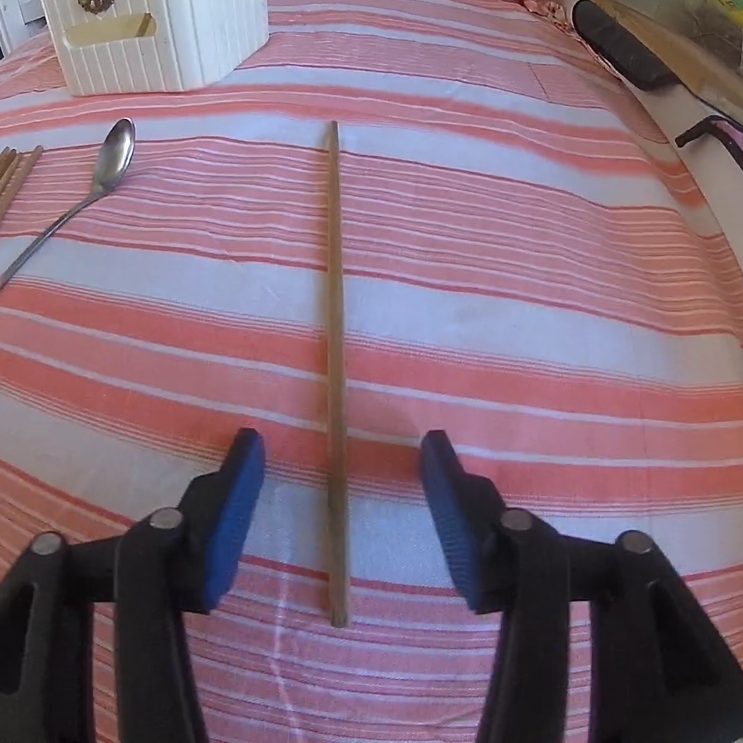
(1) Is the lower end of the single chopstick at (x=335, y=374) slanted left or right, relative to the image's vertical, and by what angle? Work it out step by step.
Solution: Ends: lower (x=339, y=626); upper (x=333, y=121)
Result: 1 degree right
